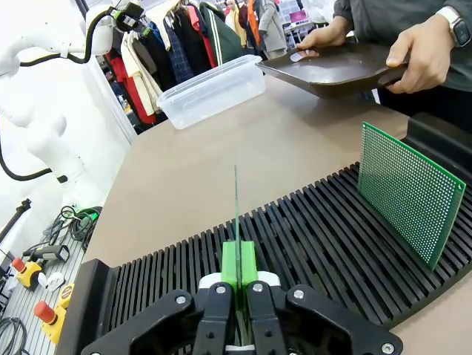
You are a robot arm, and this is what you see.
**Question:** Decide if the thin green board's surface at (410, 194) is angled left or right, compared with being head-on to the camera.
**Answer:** left

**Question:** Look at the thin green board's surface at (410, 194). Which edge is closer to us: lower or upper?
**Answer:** the upper edge

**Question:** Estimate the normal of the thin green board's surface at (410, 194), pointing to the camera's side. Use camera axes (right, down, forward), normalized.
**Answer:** (-0.98, 0.20, -0.09)

